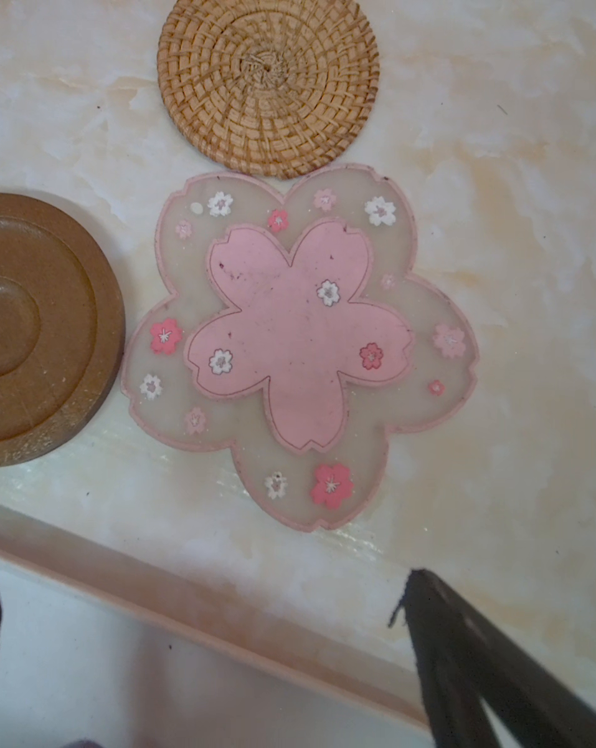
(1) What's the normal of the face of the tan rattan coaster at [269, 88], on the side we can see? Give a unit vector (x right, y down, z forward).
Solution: (0.25, -0.13, -0.96)
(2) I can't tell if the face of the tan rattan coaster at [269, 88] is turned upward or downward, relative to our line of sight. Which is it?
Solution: up
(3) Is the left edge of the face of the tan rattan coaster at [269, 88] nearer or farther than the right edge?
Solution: nearer
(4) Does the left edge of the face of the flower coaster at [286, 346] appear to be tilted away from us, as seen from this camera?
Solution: no
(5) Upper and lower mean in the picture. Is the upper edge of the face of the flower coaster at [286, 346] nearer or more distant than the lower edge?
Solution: more distant
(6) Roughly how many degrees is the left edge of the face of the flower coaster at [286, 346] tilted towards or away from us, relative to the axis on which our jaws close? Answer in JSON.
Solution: {"direction": "towards", "degrees": 1}
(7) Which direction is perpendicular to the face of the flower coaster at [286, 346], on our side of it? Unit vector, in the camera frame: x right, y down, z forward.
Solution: (0.24, -0.16, -0.96)
